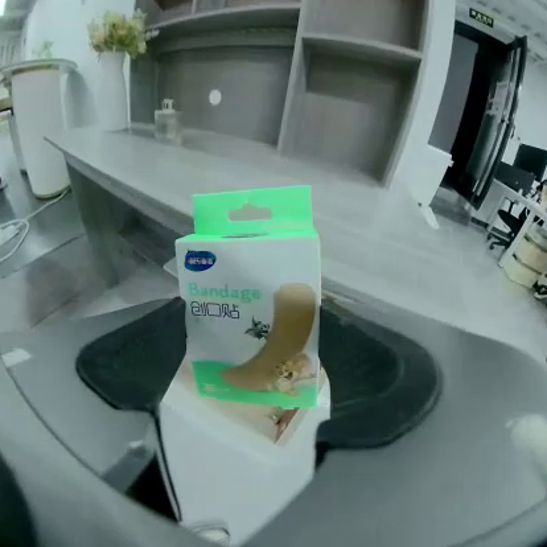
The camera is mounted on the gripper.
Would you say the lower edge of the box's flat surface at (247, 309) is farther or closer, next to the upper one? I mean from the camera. farther
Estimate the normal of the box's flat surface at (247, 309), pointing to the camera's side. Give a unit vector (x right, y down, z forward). (-0.02, 0.31, -0.95)
